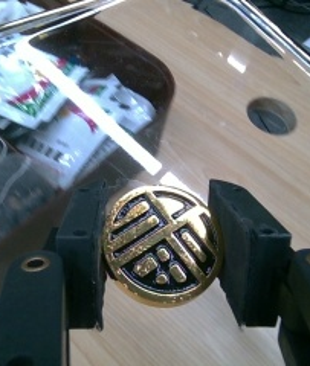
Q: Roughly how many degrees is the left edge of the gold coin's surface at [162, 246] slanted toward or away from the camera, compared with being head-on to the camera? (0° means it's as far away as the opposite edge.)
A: Toward by 6 deg
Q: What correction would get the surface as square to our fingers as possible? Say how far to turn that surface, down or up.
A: Turn it down by 45 deg
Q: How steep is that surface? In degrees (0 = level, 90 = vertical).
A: 6 deg
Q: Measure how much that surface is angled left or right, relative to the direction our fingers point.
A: 0 deg
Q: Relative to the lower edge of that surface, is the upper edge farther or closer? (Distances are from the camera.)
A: Farther
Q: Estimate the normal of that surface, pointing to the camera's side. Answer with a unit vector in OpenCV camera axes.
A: [0.08, -0.45, -0.89]
